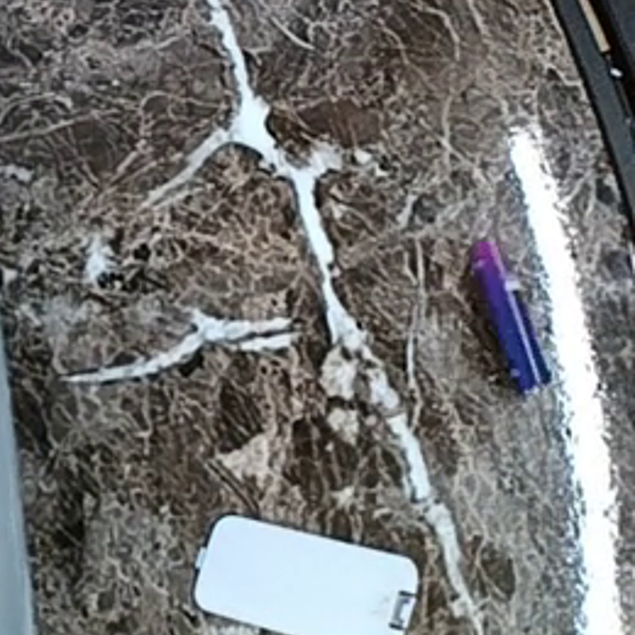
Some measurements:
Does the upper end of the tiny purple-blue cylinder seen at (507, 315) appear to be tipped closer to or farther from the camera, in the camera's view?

Farther from the camera

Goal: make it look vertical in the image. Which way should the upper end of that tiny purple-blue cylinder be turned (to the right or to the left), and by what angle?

Turn it 21° to the right

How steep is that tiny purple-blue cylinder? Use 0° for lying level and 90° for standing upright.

2°

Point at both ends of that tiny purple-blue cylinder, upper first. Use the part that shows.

(478, 244) and (535, 389)

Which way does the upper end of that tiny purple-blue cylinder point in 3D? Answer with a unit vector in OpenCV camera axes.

(-0.35, -0.91, 0.24)

